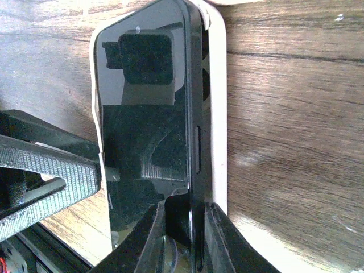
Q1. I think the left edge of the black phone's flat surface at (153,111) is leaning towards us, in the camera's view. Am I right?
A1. no

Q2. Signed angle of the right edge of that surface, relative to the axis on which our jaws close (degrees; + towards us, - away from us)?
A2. 38

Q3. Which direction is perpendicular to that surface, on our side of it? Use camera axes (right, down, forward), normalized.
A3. x=-0.63, y=0.14, z=-0.77

